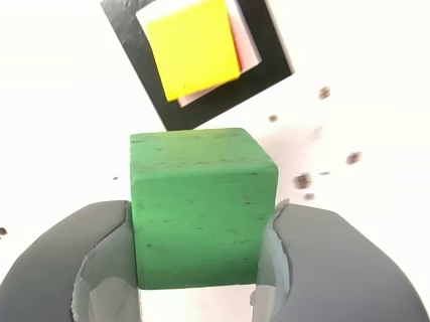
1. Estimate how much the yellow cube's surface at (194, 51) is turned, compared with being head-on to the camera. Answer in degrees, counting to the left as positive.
-4
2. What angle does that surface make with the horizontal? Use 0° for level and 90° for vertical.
1°
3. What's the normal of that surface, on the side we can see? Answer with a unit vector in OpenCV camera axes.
[0.12, 0.24, -0.96]
